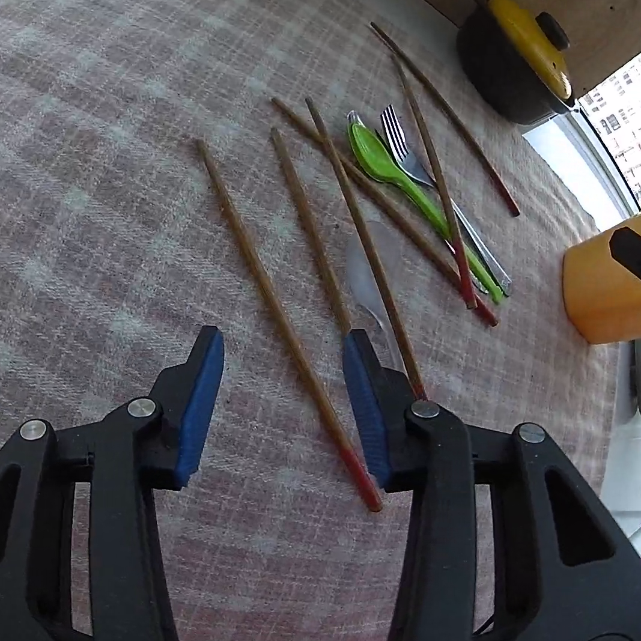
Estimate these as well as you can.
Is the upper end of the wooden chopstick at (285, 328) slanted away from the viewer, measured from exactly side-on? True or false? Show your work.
Ends: upper (197, 139); lower (378, 511)
Axis, lower to upper (right, down, forward): (-0.43, -0.89, -0.12)
Result: false
